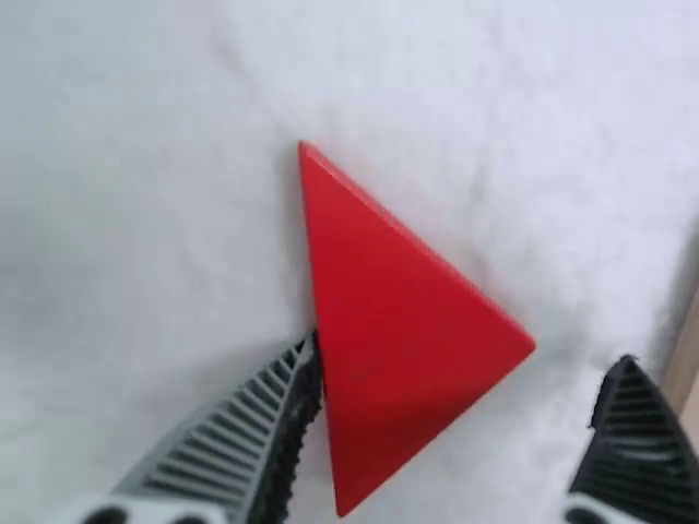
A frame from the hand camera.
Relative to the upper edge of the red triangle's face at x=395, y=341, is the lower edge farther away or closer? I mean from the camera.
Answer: farther away
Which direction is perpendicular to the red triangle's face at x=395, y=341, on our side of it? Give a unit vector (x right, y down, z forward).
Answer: (-0.03, 0.39, -0.92)
